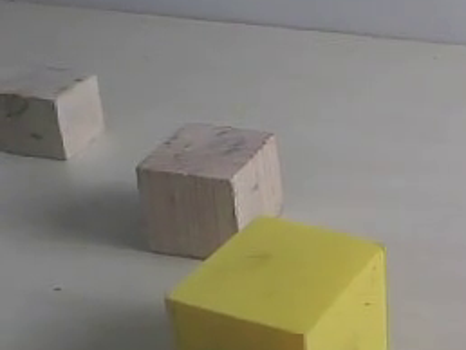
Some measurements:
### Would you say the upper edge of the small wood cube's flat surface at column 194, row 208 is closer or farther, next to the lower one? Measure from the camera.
closer

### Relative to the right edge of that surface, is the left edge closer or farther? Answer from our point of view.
farther

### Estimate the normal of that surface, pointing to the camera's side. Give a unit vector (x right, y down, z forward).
[-0.45, 0.50, -0.75]

